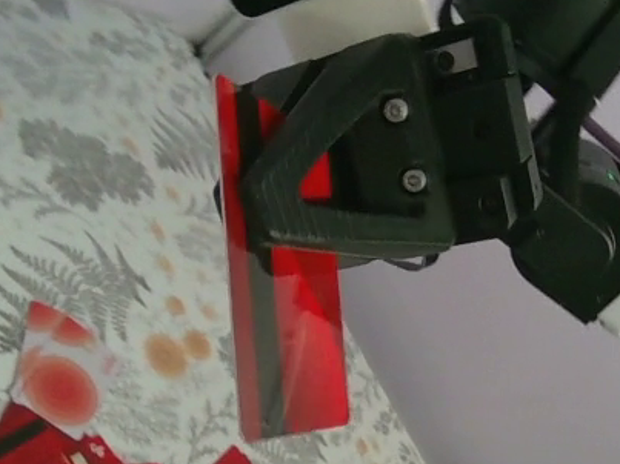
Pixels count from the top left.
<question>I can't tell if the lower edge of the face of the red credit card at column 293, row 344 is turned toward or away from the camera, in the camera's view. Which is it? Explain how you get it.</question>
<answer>Normal (right, down, forward): x=0.82, y=-0.19, z=-0.54
Result: toward</answer>
